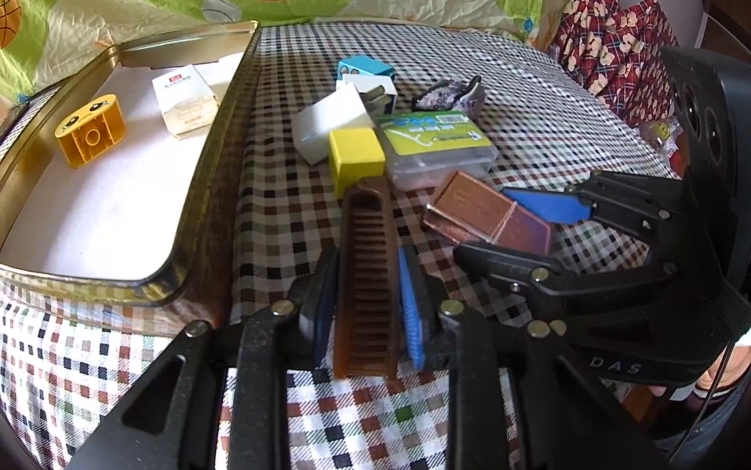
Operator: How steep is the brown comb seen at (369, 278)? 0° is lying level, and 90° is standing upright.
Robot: 4°
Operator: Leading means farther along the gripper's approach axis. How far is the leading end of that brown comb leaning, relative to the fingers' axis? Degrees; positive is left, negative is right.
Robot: -1
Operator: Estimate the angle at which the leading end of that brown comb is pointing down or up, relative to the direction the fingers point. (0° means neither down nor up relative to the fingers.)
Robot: up by 33°
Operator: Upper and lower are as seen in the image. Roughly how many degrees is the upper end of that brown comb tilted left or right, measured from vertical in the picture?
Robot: 0°
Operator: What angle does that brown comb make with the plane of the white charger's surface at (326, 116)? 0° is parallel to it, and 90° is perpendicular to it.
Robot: 5°
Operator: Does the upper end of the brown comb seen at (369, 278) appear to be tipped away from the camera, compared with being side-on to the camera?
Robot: yes
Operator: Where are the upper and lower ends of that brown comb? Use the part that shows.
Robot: (369, 176) and (369, 380)
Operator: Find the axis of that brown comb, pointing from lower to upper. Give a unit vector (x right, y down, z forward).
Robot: (-0.01, -0.86, 0.51)
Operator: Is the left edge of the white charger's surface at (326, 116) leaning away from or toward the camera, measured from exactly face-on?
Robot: away
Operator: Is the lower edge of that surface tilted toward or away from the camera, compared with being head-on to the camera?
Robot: toward
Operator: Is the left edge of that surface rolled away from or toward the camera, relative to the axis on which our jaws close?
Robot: away
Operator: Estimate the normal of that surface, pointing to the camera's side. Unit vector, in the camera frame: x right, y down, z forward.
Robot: (-0.39, -0.39, -0.83)
